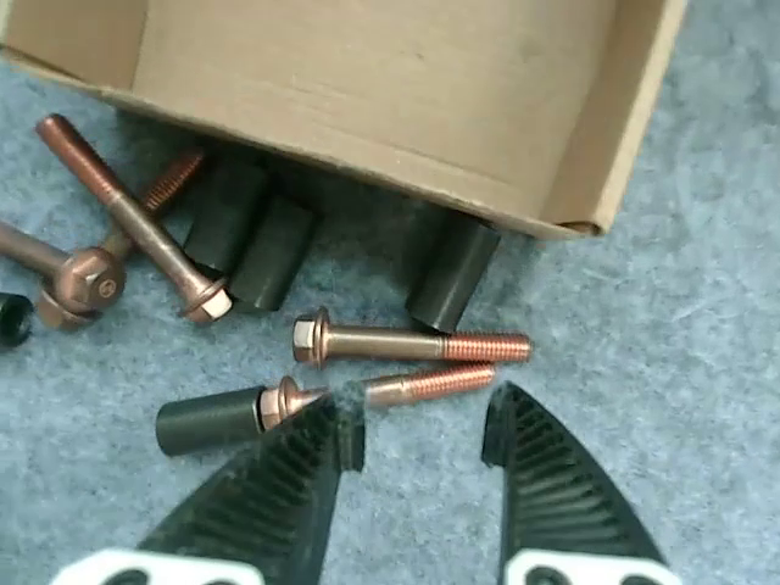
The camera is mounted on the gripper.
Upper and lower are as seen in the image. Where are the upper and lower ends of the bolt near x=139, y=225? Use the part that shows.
x=44, y=118 and x=221, y=316

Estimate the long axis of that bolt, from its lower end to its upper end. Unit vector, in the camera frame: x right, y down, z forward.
(-0.63, -0.76, -0.12)

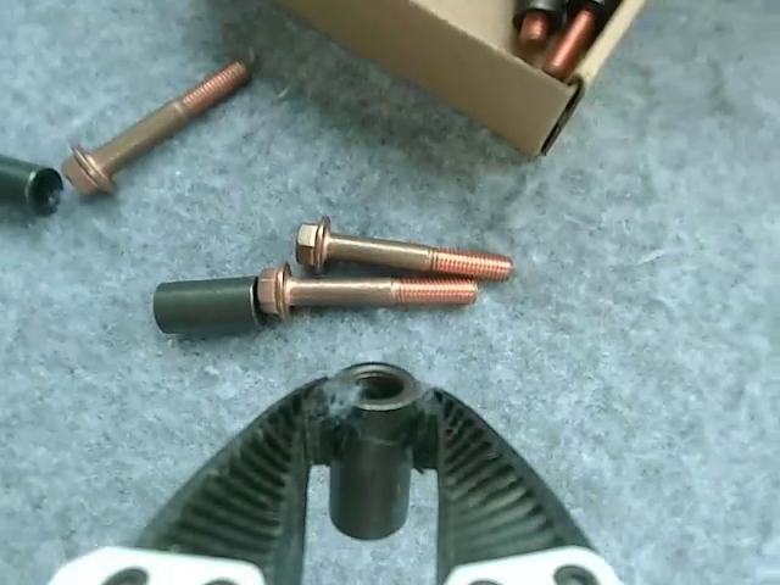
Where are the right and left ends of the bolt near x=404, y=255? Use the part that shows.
x=512, y=271 and x=297, y=240

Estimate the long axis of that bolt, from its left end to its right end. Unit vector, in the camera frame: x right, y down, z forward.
(0.99, 0.14, 0.01)

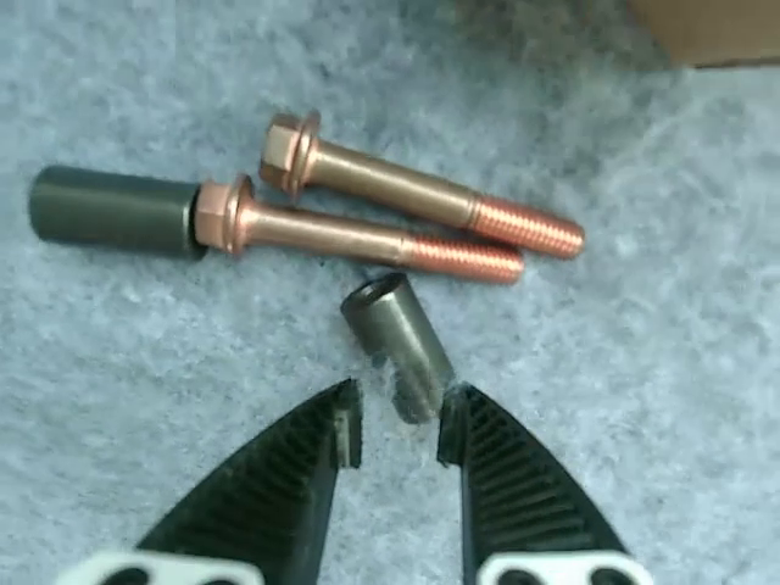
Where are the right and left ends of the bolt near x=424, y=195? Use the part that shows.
x=582, y=245 and x=263, y=145

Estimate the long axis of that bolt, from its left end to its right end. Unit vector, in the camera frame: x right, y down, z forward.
(0.95, 0.26, 0.15)

